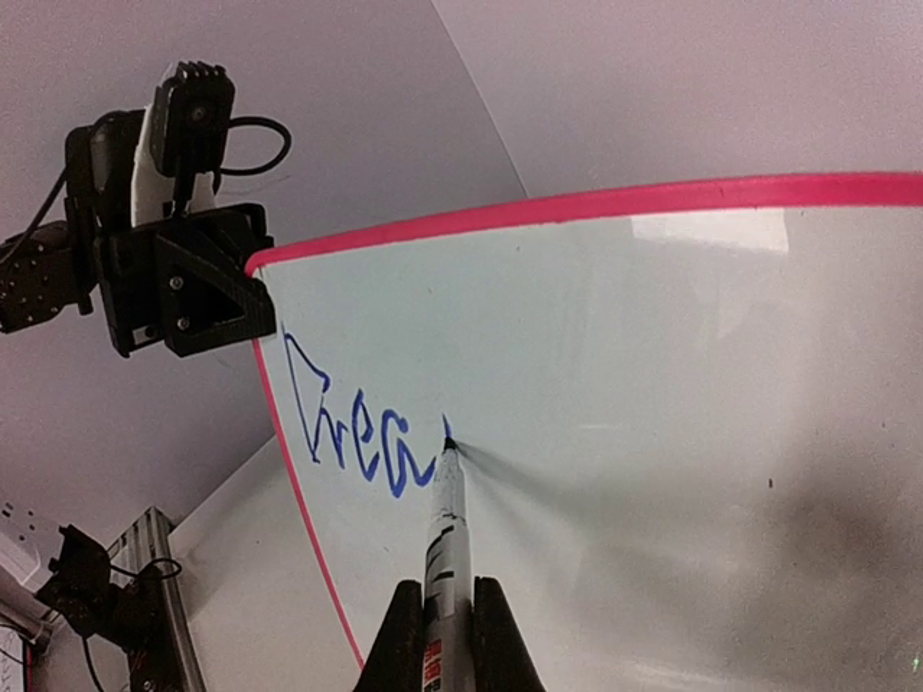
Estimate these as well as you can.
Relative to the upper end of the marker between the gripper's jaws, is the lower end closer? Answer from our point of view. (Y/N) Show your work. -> Ends: lower [446, 691]; upper [448, 437]
Axis, upper to lower (right, down, forward): [0.02, 0.30, -0.95]
Result: Y
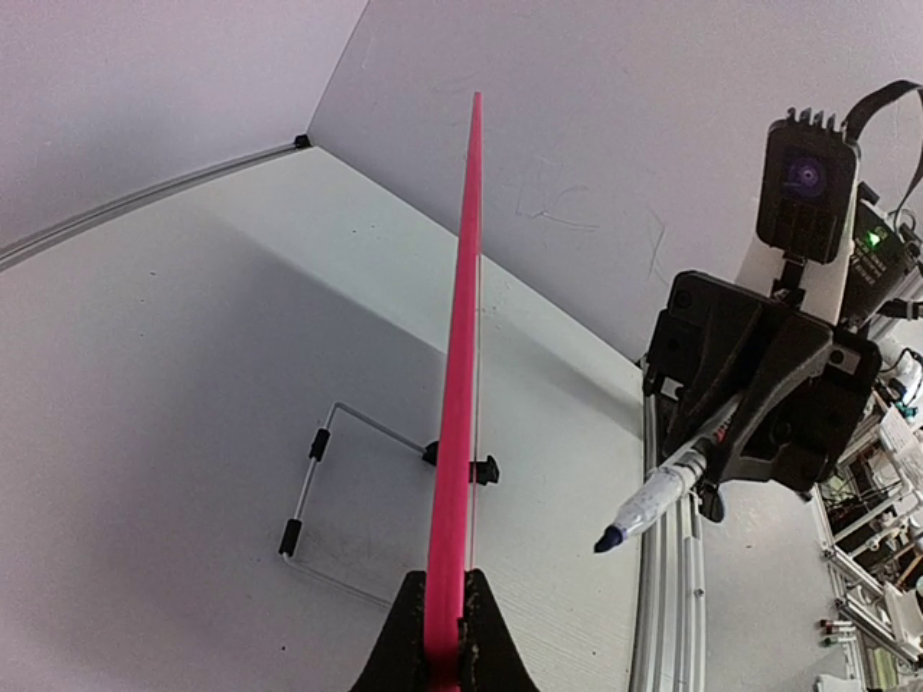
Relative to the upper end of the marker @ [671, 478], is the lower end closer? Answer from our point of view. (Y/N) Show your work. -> Ends: lower [598, 555]; upper [739, 396]
Axis, upper to lower (right, down, forward): [-0.73, 0.27, -0.63]
Result: Y
